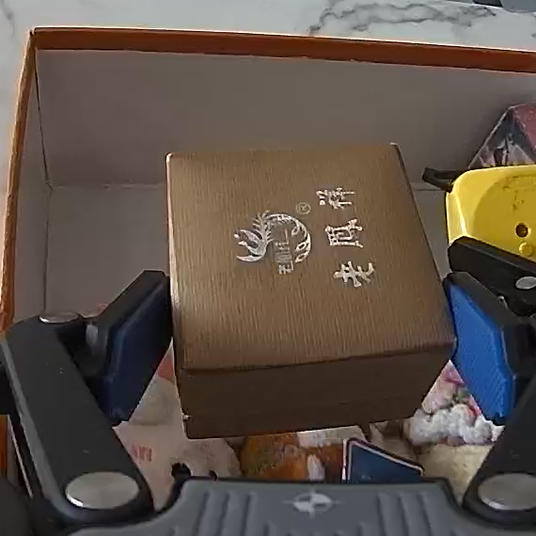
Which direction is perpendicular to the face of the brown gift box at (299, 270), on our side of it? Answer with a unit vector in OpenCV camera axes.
(-0.01, -0.41, -0.91)
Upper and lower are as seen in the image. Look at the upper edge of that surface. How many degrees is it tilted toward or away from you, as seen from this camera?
24° away
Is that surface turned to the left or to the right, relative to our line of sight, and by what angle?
2° right
